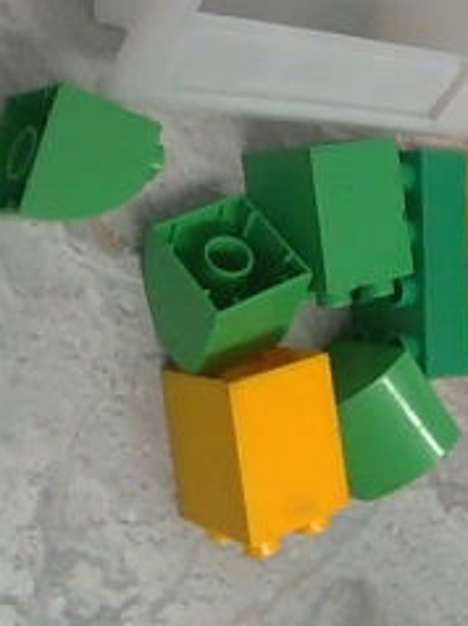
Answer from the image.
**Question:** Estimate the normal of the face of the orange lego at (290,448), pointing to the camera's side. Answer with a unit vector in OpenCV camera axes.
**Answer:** (0.53, 0.08, -0.85)

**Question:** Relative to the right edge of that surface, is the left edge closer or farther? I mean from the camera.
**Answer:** Closer

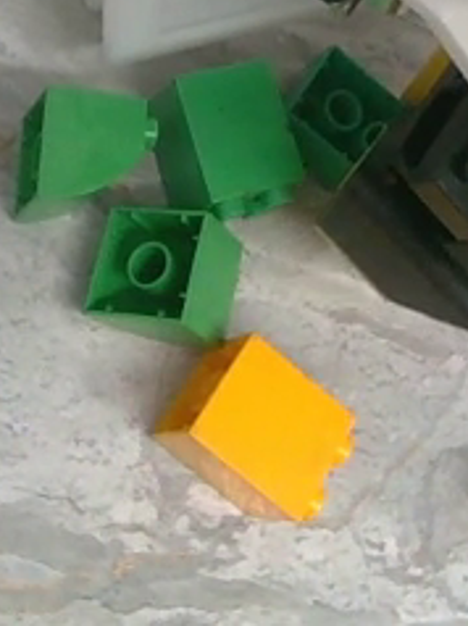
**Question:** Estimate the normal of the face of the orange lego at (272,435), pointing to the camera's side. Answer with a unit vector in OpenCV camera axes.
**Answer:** (0.40, -0.11, -0.91)

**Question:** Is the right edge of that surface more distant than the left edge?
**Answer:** Yes

